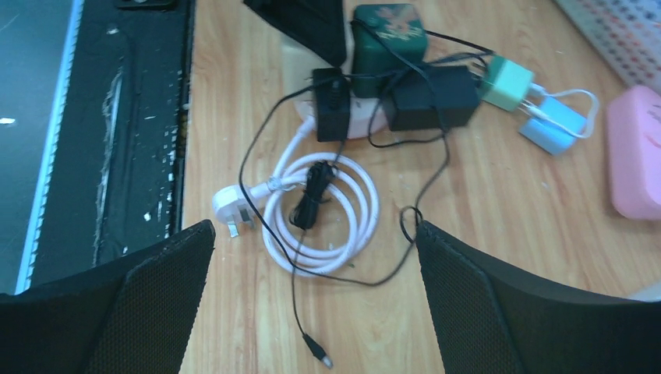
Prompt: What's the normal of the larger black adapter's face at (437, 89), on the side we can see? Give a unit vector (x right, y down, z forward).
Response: (0.09, -0.33, -0.94)

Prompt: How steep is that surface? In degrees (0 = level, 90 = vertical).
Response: 5 deg

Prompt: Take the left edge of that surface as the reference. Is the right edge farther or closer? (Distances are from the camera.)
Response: farther

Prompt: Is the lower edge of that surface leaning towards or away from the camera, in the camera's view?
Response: towards the camera

